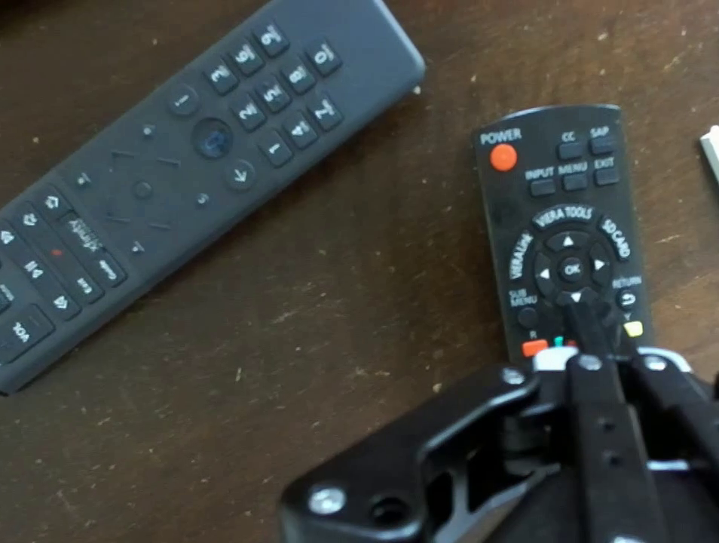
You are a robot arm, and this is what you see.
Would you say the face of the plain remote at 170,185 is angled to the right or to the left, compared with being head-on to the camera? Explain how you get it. Normal (right, down, forward): [-0.19, 0.10, -0.98]
Result: left
